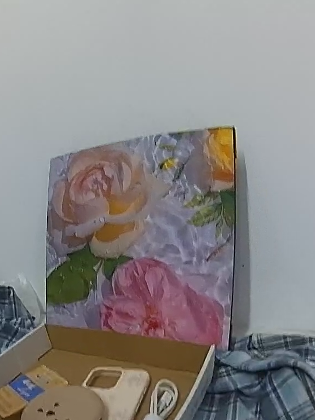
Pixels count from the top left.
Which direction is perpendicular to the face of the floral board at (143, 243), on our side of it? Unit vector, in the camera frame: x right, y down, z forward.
x=-0.42, y=-0.19, z=-0.89
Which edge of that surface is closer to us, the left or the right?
Right.
